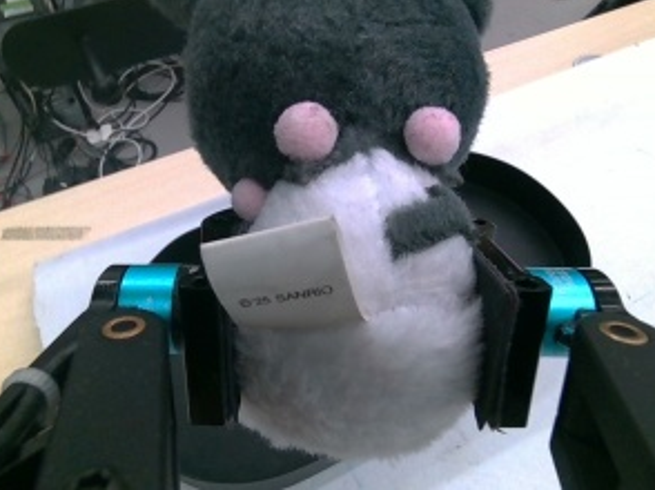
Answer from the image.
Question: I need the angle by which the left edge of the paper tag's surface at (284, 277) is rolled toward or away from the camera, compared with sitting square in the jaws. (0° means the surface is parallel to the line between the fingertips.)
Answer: 11 degrees away

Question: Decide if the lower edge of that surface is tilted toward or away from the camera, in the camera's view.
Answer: away

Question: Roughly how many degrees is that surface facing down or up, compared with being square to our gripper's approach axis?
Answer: 14 degrees down

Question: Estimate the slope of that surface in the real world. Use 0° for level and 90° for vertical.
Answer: 72 degrees

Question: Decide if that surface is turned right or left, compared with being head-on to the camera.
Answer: left

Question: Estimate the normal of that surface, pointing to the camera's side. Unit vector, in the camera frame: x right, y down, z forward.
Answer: (-0.14, 0.56, -0.82)

